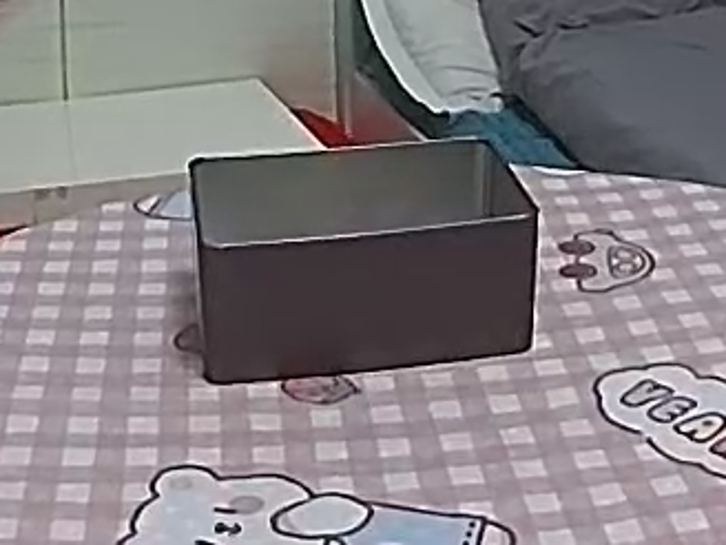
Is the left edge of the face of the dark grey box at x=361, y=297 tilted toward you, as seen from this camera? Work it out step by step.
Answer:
Normal (right, down, forward): (0.15, 0.45, -0.88)
Result: yes
